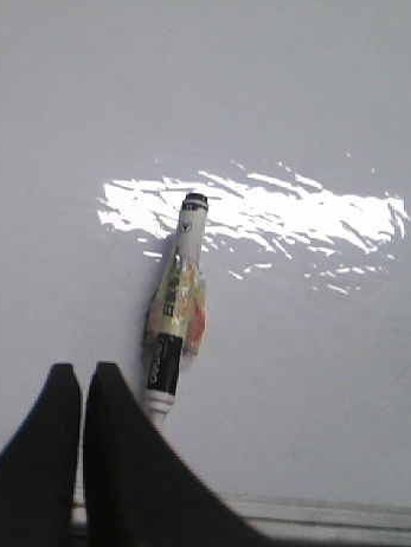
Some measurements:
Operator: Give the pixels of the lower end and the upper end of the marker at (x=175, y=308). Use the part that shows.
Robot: (x=153, y=428) and (x=197, y=193)
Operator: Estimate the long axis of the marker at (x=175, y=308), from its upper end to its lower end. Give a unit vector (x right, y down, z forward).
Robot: x=-0.17, y=0.93, z=-0.34
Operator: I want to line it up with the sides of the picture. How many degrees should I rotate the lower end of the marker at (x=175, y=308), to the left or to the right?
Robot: turn it 11 degrees to the right
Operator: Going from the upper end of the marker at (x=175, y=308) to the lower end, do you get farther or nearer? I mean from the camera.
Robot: nearer
